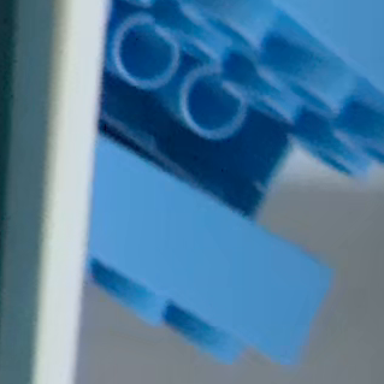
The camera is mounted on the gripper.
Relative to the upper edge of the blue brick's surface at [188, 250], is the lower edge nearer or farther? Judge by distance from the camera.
farther
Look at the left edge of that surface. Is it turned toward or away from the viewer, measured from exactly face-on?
toward the viewer
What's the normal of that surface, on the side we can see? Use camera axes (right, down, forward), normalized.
x=0.69, y=0.38, z=-0.61
